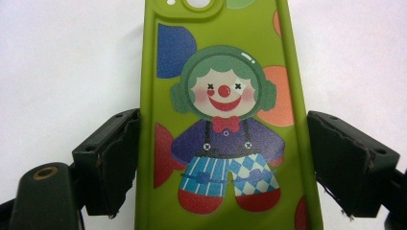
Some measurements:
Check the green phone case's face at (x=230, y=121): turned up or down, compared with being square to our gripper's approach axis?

Up

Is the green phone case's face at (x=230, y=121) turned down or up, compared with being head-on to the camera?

Up

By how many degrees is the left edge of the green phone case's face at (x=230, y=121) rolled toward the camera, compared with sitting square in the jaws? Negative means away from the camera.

2

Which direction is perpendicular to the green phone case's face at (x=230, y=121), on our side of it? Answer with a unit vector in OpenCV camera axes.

(0.03, -0.24, -0.97)

